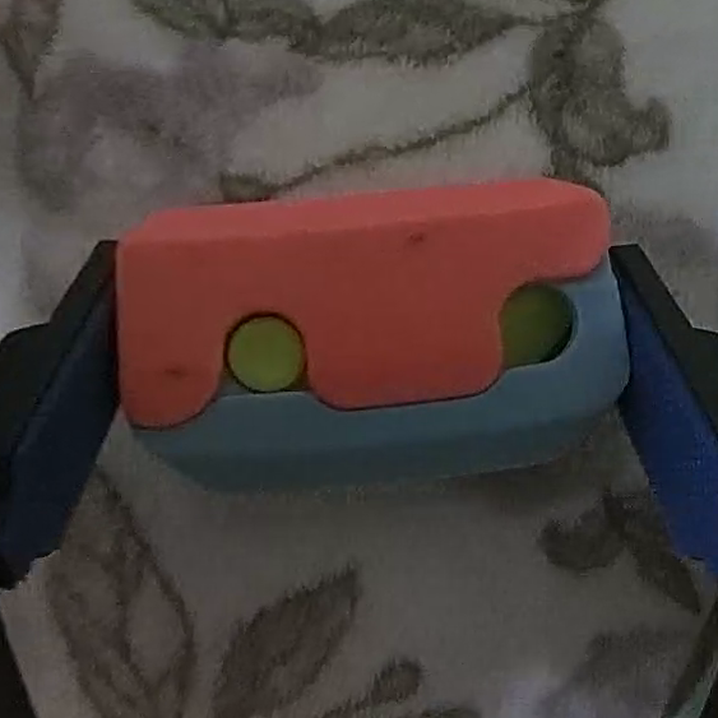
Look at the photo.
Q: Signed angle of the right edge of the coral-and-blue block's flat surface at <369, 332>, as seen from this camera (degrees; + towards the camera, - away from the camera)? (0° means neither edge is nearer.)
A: 1
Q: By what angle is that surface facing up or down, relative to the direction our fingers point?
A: Up by 35°.
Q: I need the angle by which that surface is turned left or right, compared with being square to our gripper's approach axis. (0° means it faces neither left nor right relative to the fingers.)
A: Left by 2°.
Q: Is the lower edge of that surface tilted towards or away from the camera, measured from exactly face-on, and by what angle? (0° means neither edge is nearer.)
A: Away from the camera by 1°.
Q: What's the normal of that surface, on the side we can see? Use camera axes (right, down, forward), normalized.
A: x=-0.02, y=0.05, z=-1.00
